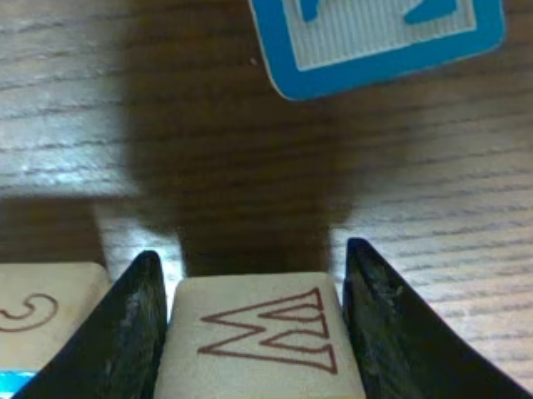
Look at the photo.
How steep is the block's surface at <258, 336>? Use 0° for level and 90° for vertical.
87°
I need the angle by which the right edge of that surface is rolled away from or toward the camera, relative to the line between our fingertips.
4° toward the camera
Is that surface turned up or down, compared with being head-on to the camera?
up
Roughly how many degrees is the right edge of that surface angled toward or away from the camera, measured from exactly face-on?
5° toward the camera
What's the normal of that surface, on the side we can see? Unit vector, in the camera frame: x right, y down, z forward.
x=-0.05, y=-0.89, z=-0.46
